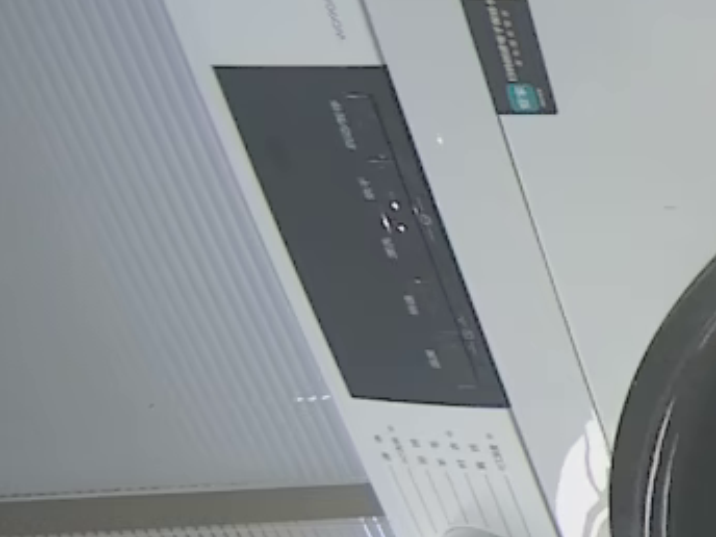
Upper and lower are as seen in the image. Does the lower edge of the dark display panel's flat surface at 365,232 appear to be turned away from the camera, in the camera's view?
Yes.
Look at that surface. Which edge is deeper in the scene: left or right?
Left.
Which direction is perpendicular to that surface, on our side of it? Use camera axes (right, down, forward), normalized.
[-0.58, 0.40, -0.71]
